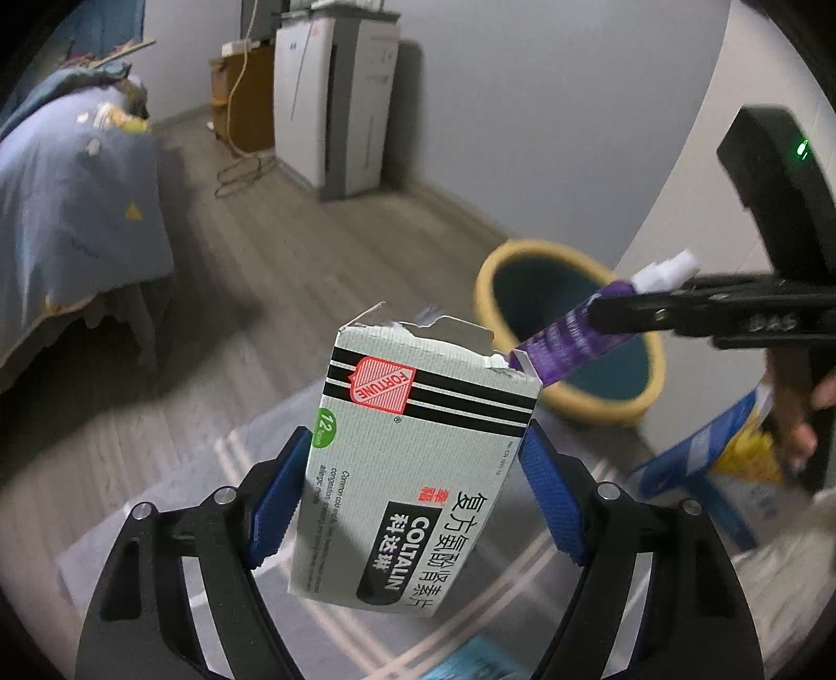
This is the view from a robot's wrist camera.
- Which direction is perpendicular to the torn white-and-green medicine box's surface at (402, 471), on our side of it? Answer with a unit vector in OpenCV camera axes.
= x=0.11, y=0.12, z=-0.99
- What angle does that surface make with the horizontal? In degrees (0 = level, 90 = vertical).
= 44 degrees
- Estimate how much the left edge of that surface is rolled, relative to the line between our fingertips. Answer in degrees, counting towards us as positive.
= 6
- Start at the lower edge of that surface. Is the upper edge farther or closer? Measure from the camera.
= closer
